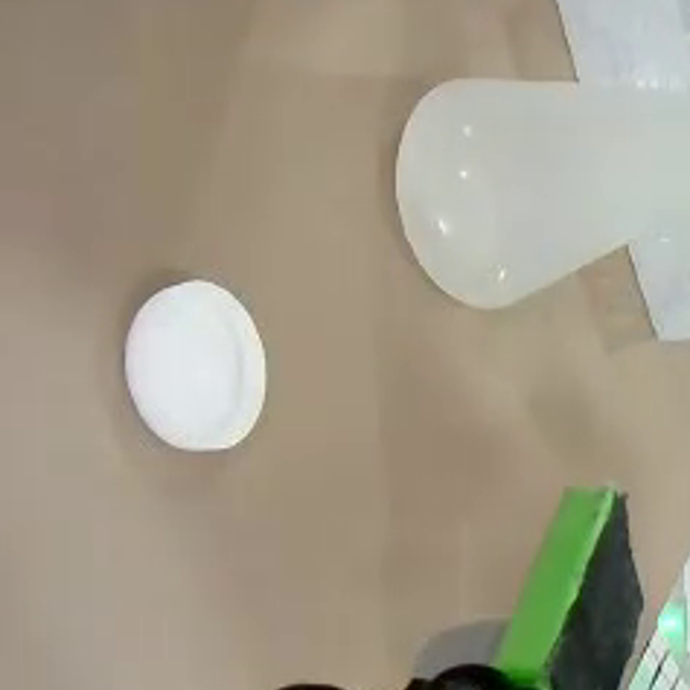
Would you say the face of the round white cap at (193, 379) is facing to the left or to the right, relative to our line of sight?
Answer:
to the right
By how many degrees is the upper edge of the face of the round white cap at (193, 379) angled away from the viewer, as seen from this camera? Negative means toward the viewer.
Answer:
5
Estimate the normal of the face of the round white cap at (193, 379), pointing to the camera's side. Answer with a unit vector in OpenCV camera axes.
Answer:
x=0.69, y=-0.09, z=-0.72
